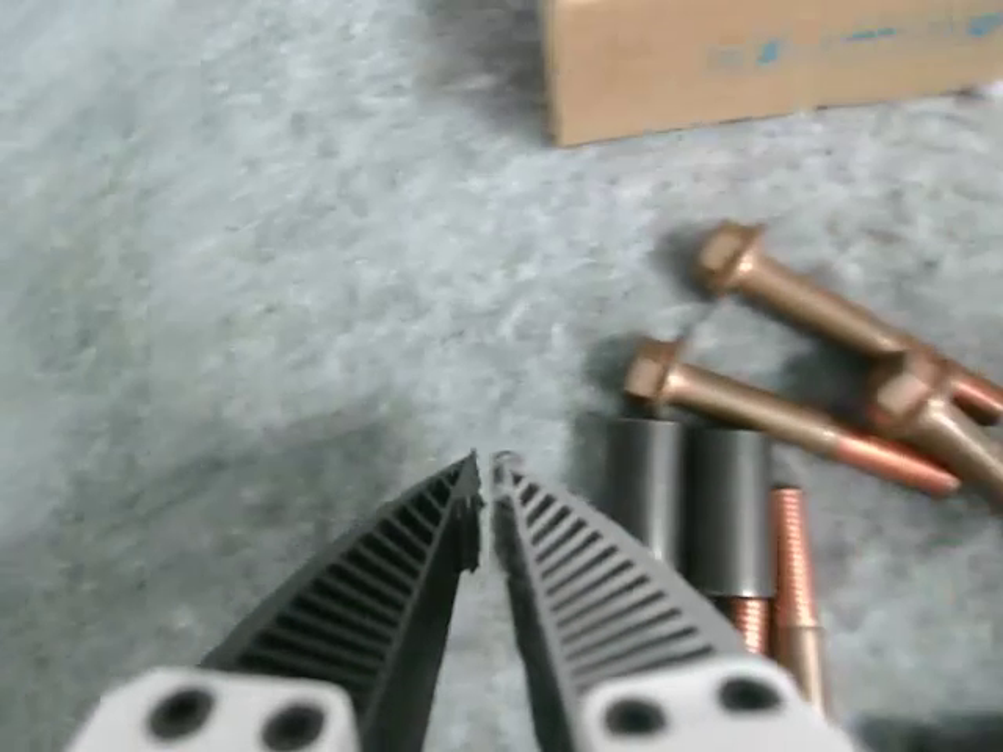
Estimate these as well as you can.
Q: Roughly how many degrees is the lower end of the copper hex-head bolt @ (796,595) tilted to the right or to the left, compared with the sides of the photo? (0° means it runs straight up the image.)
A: Right by 5 degrees.
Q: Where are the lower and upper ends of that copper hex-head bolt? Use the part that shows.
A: (806,712) and (787,487)
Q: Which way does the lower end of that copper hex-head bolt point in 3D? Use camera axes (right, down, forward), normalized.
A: x=-0.02, y=0.97, z=-0.26
